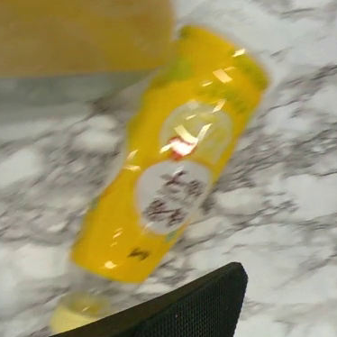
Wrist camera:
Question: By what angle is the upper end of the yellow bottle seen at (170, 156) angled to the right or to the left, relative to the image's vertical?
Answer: right by 29°

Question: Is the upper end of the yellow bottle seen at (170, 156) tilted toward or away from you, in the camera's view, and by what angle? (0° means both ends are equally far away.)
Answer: toward by 3°

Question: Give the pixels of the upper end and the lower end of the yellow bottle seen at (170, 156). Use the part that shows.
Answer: (233, 42) and (104, 277)

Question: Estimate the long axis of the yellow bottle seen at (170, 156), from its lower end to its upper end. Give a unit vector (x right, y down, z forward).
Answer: [0.45, -0.89, -0.07]

